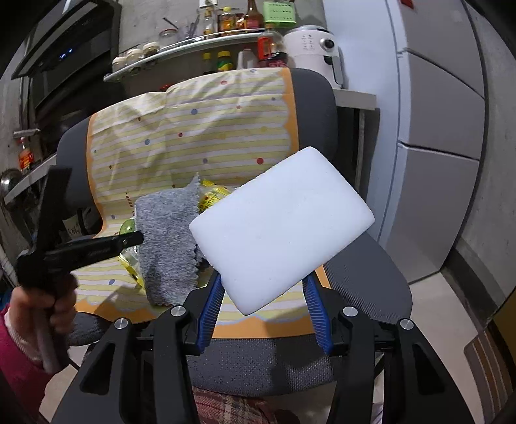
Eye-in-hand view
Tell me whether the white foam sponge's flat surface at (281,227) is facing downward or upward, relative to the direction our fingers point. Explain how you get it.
Normal (right, down, forward): [-0.10, -0.34, -0.93]
Fingers: [0.02, -0.21, 0.98]
Result: upward
